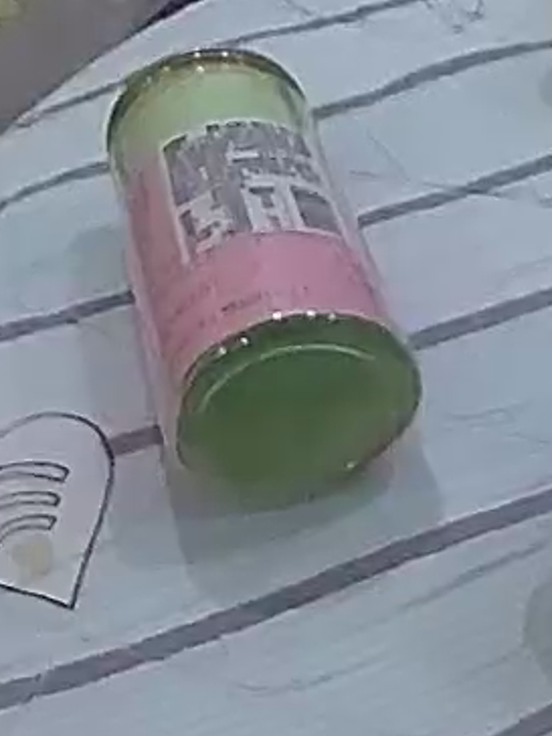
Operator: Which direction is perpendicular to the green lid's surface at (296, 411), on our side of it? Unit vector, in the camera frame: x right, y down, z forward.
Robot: [0.24, 0.64, -0.73]
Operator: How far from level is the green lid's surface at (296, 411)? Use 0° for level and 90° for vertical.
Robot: 88°
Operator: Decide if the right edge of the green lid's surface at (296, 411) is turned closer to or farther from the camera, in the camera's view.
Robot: farther from the camera
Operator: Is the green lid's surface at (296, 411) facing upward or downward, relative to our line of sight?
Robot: downward
